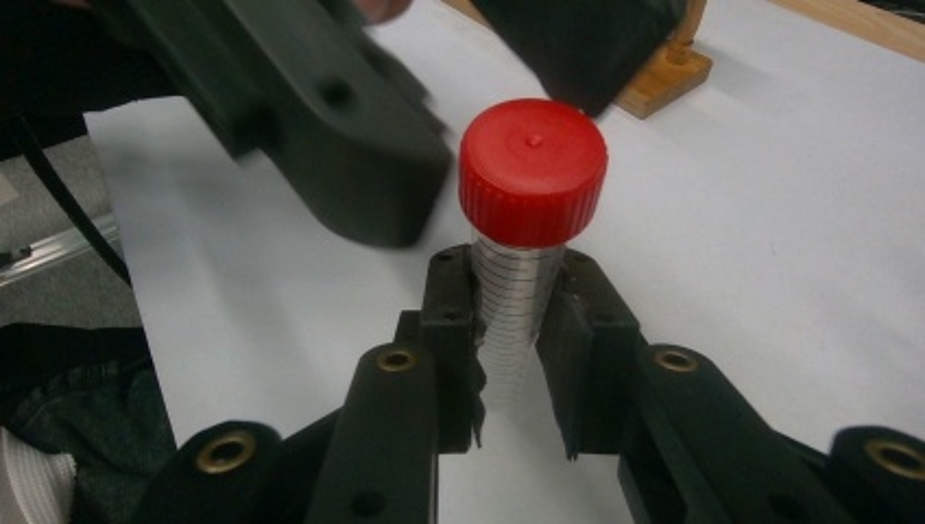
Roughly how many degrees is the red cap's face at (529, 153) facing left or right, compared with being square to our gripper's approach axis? left by 2 degrees
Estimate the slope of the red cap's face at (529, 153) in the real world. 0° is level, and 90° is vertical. 10 degrees
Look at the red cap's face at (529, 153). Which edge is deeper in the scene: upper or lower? the upper edge
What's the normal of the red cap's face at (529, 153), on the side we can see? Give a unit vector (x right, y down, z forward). x=-0.02, y=-0.45, z=-0.89
